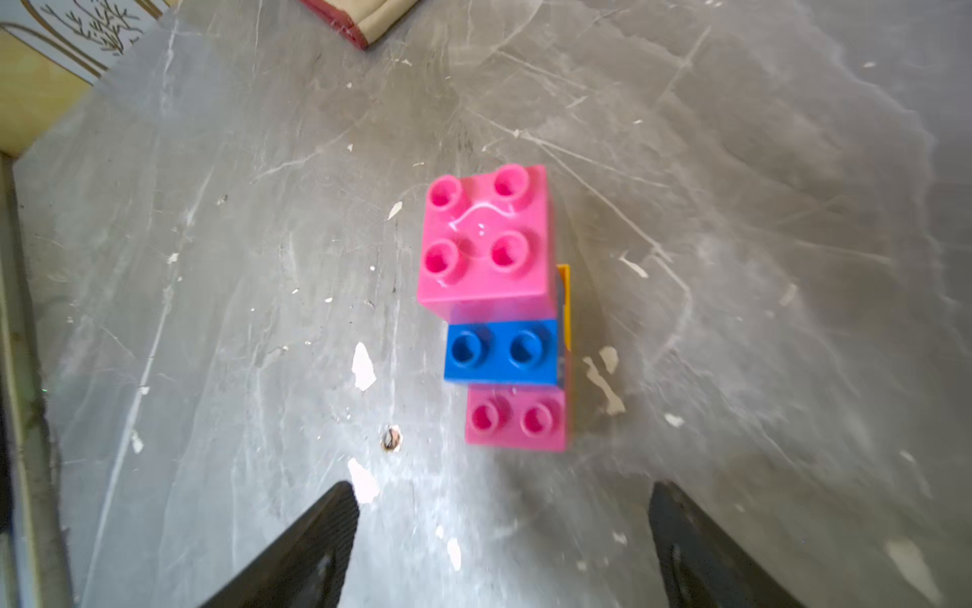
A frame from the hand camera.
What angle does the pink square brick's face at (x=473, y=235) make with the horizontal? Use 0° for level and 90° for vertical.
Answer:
4°.
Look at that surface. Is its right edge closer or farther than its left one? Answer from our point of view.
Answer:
Closer.
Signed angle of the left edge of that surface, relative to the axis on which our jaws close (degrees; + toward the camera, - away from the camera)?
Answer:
-14
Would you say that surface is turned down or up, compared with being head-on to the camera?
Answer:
Up.
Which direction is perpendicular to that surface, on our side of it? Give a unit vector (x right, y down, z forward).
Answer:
[-0.28, -0.24, -0.93]
